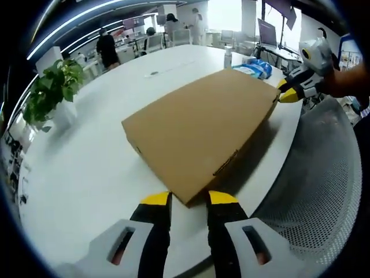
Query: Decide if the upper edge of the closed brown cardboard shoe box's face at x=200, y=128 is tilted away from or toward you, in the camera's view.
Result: Away from me
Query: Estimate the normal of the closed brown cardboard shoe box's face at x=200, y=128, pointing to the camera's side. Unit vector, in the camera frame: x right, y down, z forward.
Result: x=-0.04, y=-0.56, z=-0.82
